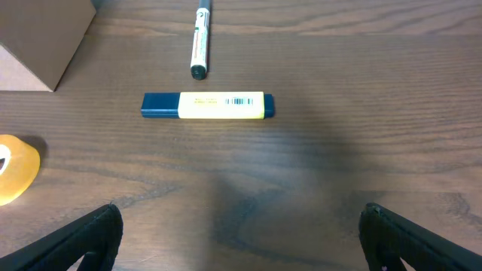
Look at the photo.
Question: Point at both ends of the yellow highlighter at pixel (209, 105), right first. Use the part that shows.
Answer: (273, 105) and (140, 106)

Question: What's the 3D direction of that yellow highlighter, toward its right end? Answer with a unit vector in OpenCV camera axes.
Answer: x=1.00, y=0.00, z=-0.02

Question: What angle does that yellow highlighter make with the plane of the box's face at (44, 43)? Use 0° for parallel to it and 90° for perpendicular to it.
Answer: 88°.

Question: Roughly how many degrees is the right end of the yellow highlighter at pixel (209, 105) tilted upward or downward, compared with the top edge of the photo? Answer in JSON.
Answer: {"direction": "none", "degrees": 0}

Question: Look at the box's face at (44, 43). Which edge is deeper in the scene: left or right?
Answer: Right.

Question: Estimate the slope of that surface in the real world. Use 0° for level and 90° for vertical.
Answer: 89°.

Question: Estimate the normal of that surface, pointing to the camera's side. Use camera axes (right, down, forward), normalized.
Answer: x=1.00, y=0.03, z=-0.03

